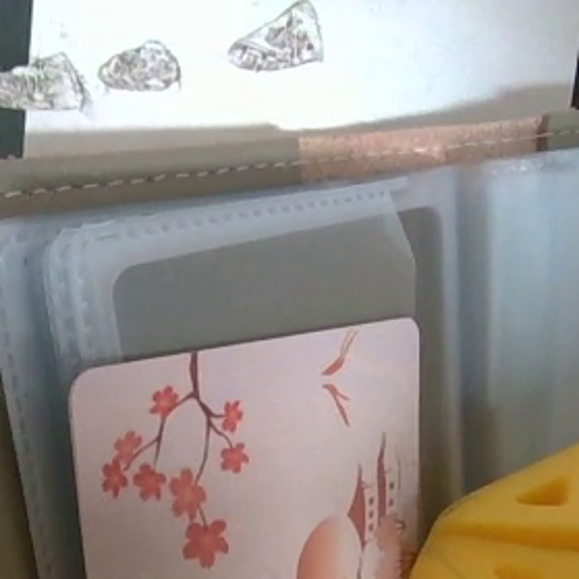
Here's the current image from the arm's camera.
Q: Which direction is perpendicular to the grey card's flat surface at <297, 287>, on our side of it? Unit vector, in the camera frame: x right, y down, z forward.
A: (0.70, -0.07, -0.71)
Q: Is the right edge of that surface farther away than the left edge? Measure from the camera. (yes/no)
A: Yes
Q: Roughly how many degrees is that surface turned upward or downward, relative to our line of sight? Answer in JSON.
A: {"direction": "up", "degrees": 6}
